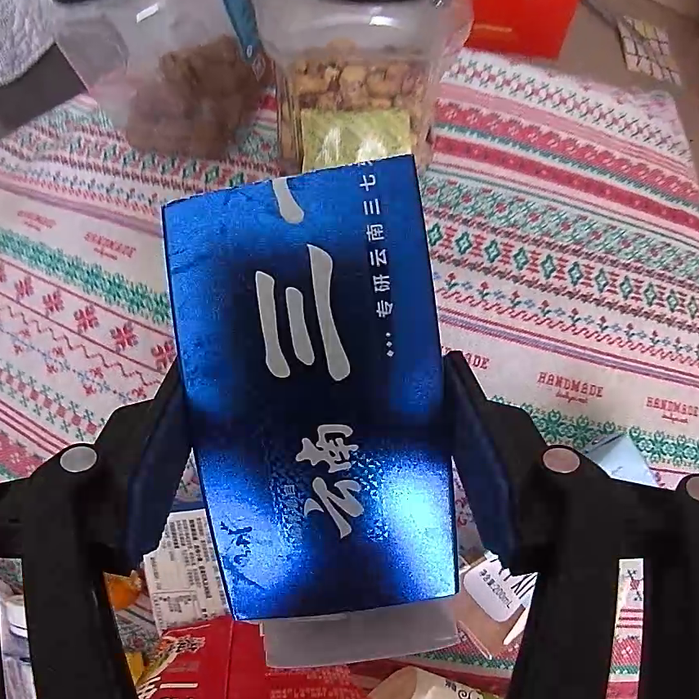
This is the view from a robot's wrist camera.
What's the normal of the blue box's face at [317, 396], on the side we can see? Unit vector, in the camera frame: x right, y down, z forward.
[0.03, 0.06, -1.00]
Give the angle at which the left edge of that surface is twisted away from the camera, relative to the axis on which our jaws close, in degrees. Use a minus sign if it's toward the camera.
1
